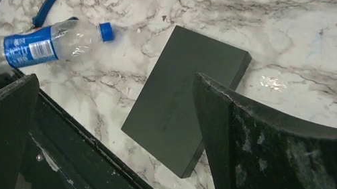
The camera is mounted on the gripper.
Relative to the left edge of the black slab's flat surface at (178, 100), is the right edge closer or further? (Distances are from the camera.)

closer

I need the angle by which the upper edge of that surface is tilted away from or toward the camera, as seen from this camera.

8 degrees away

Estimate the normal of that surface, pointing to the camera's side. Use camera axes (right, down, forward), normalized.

[-0.42, -0.14, -0.90]

